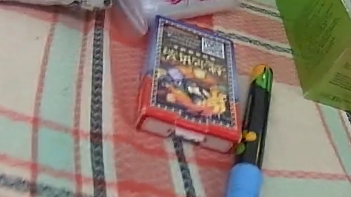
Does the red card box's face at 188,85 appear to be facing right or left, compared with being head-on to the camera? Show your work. Normal (right, down, forward): [0.36, -0.64, -0.68]
Result: Right
